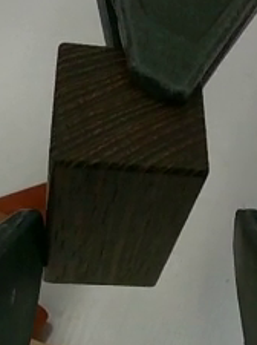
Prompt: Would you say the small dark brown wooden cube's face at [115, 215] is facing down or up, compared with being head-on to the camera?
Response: Down.

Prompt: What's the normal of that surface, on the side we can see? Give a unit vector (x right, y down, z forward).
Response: [0.00, 0.83, -0.55]

